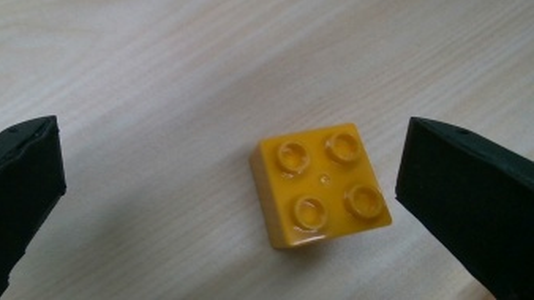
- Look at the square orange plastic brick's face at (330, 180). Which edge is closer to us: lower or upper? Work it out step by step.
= Normal (right, down, forward): x=0.19, y=-0.27, z=-0.94
Result: the lower edge
